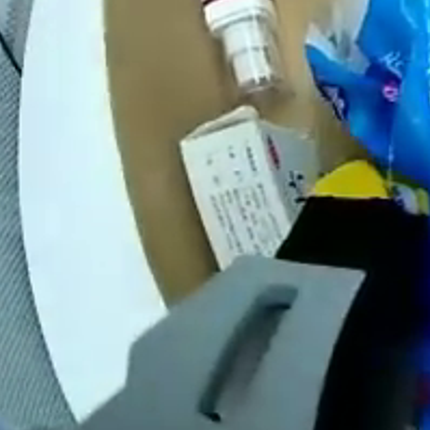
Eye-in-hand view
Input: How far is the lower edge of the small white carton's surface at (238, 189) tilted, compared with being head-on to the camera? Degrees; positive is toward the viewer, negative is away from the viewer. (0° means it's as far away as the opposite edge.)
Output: -1
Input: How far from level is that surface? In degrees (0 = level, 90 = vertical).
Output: 3°
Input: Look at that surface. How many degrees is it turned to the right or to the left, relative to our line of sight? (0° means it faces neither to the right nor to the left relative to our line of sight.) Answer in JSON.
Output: {"direction": "left", "degrees": 25}
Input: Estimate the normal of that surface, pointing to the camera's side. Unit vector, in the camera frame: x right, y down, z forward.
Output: [-0.47, 0.08, -0.88]
